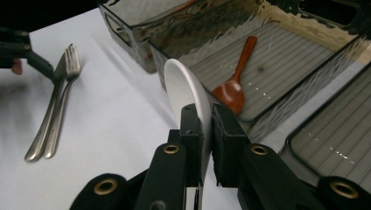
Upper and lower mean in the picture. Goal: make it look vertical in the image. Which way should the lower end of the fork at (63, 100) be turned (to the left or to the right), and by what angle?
turn it right by 15°
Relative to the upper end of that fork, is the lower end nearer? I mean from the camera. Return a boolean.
true
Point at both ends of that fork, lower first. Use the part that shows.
(48, 158) and (78, 47)
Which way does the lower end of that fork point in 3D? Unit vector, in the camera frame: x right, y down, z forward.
x=0.17, y=0.78, z=-0.60
